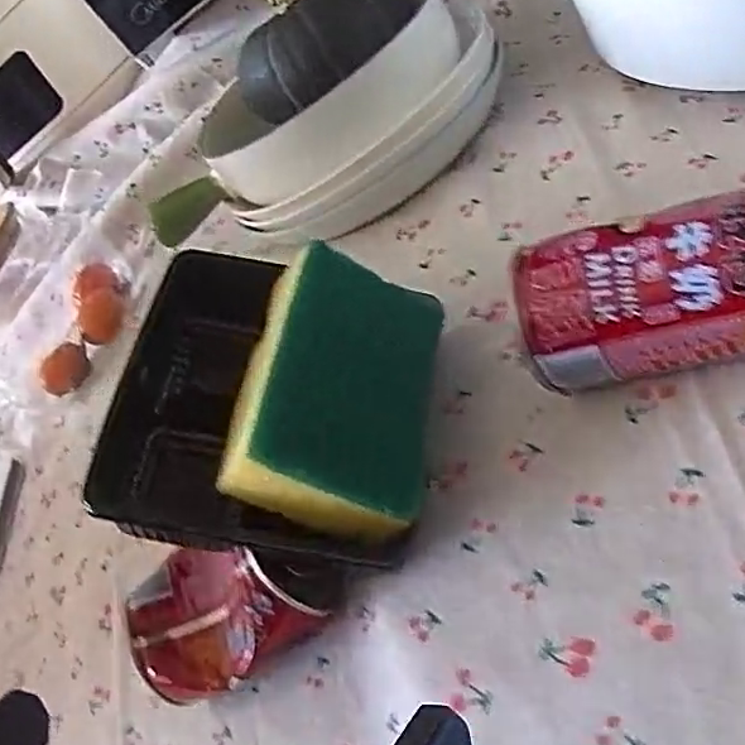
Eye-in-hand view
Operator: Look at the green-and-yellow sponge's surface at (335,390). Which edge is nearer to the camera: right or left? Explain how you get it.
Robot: Normal (right, down, forward): (0.32, -0.51, -0.80)
Result: Left
